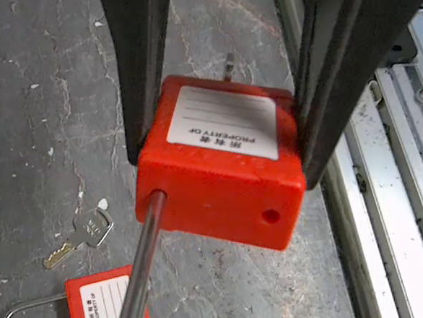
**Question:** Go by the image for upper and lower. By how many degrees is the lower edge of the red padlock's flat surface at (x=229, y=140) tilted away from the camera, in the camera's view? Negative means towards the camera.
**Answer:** -55

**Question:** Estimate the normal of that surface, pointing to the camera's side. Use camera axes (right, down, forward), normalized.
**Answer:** x=0.12, y=-0.79, z=-0.60

